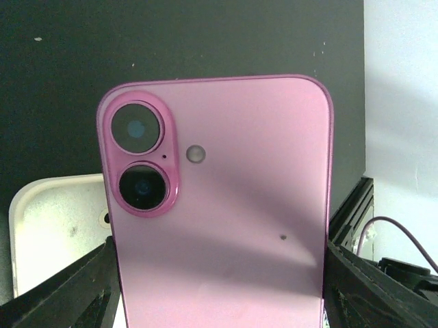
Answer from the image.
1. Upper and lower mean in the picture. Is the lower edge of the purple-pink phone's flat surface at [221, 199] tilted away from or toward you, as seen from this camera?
away from me
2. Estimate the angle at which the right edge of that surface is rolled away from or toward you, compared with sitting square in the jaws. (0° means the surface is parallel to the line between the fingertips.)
2 degrees away from me
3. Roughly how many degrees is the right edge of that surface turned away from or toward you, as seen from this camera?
2 degrees away from me
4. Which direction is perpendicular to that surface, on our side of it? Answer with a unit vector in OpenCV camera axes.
x=0.02, y=0.19, z=-0.98
